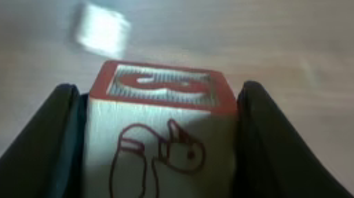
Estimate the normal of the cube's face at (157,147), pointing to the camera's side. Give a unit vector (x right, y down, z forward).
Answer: x=0.06, y=0.28, z=-0.96
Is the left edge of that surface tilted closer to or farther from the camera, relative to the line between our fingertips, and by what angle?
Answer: 0 deg
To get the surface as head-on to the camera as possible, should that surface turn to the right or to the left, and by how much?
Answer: Turn it 1 deg left
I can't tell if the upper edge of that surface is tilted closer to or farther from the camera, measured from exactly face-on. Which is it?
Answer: Closer
